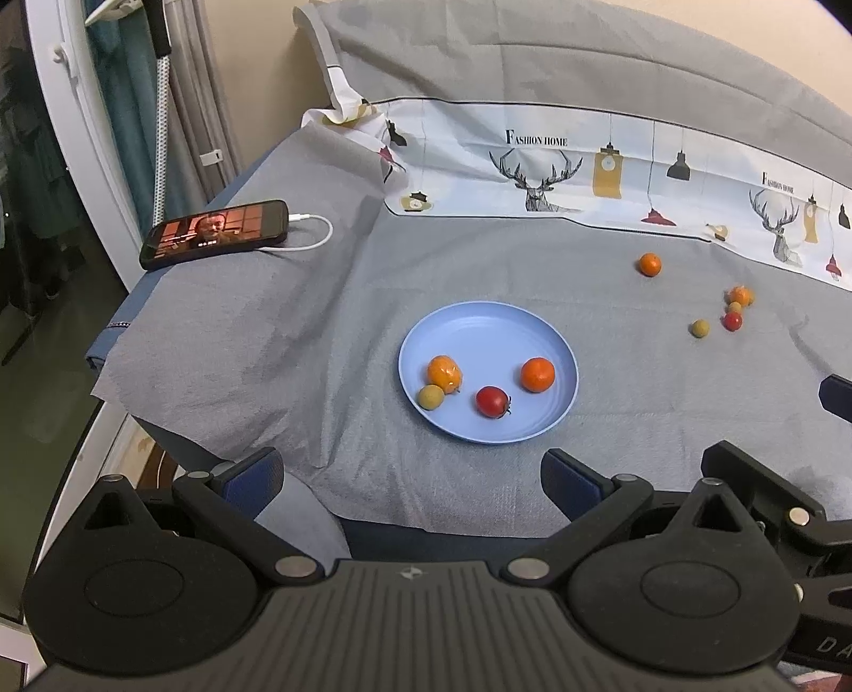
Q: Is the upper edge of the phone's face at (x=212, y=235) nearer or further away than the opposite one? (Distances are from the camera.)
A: Further away
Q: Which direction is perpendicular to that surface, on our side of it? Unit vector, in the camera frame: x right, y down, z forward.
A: x=0.11, y=-0.63, z=-0.77
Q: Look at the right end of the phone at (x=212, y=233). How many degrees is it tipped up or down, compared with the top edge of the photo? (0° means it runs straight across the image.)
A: Up by 14°
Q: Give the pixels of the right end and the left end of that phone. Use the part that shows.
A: (x=289, y=217) and (x=138, y=253)
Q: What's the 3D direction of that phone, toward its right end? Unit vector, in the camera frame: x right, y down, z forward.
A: x=0.93, y=-0.21, z=0.31
